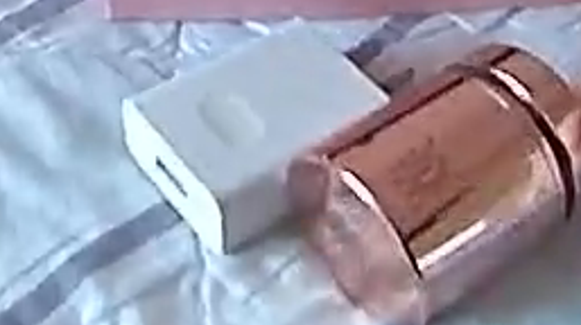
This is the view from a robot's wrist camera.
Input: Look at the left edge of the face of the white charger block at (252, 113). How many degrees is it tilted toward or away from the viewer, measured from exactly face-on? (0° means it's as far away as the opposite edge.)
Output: Toward by 1°.
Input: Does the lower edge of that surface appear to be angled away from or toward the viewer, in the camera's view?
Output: Toward.
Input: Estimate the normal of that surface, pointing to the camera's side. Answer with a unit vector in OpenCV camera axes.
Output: [0.03, -0.57, -0.82]
